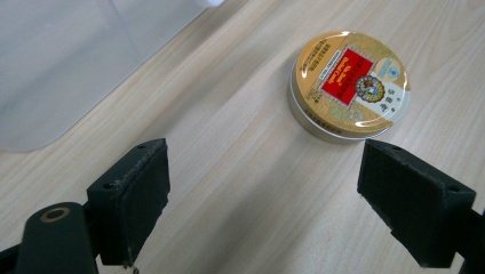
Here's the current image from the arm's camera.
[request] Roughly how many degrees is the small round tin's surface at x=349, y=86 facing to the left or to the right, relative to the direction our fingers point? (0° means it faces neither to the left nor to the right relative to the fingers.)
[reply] right by 5°
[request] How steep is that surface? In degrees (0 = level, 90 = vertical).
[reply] 1°
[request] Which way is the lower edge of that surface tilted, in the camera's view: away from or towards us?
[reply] towards
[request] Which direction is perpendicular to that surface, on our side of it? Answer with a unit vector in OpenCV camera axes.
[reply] (0.06, -0.32, -0.95)
